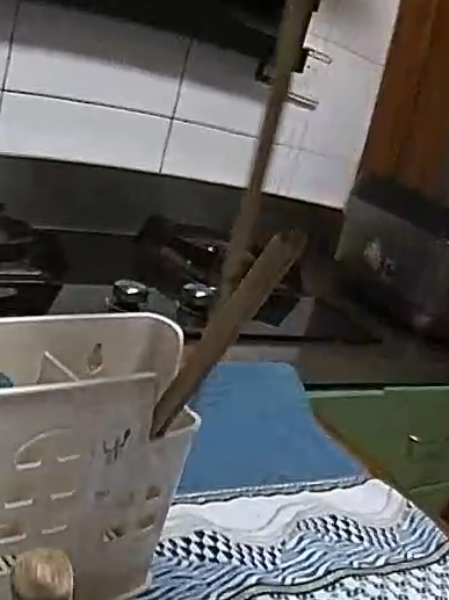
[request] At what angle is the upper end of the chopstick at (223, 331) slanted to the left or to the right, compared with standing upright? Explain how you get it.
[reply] Ends: upper (296, 229); lower (148, 432)
Axis, lower to upper (right, down, forward): (0.45, -0.64, -0.62)
Up: (0.29, -0.91, -0.29)
Result: Right by 15 degrees
